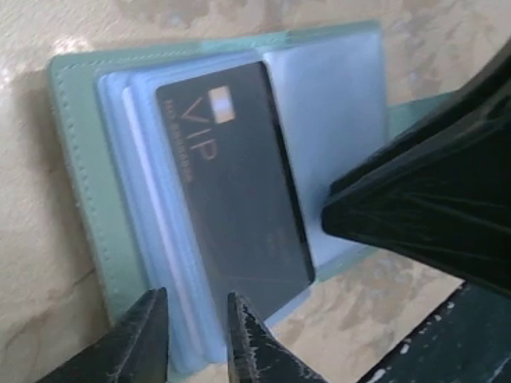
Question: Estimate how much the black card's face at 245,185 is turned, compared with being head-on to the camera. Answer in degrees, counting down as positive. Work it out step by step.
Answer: Normal (right, down, forward): x=0.73, y=-0.02, z=-0.69
Result: -2

